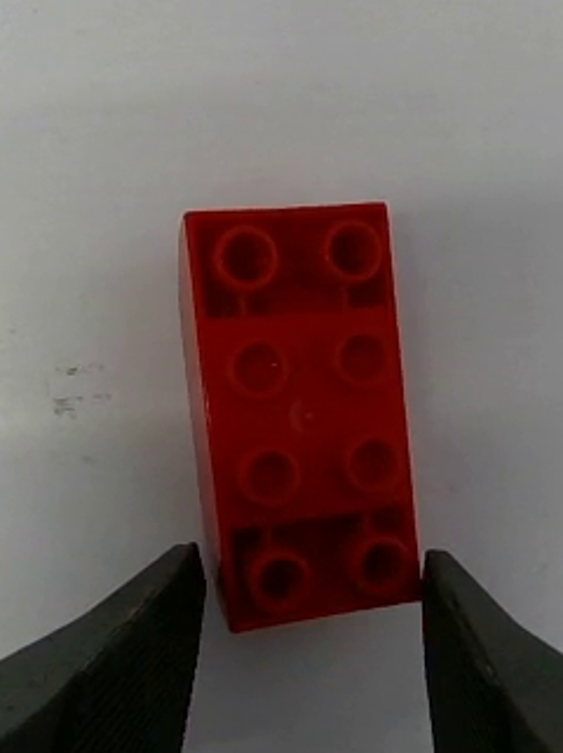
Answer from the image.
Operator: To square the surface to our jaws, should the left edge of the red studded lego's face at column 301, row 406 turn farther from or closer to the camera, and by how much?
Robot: Turn it 14° farther from the camera
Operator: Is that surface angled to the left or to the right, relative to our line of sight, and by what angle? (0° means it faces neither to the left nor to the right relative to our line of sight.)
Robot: 11° right
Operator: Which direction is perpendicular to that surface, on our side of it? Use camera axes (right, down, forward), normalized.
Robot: [0.18, -0.03, -0.98]
